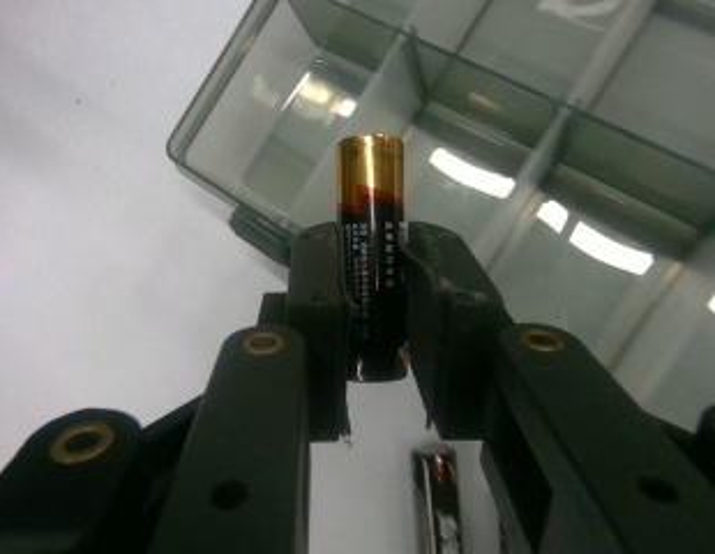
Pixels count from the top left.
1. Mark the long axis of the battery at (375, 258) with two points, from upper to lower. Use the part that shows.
(368, 134) and (381, 380)
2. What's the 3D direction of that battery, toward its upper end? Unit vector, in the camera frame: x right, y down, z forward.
x=-0.06, y=-0.99, z=-0.12
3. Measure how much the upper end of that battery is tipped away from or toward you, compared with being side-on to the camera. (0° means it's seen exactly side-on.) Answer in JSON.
{"direction": "toward", "degrees": 5}
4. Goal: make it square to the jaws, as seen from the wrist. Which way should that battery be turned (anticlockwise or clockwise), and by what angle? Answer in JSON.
{"turn": "clockwise", "degrees": 4}
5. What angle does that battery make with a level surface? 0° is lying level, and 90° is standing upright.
14°
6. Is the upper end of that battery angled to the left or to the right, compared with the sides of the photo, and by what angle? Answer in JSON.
{"direction": "left", "degrees": 3}
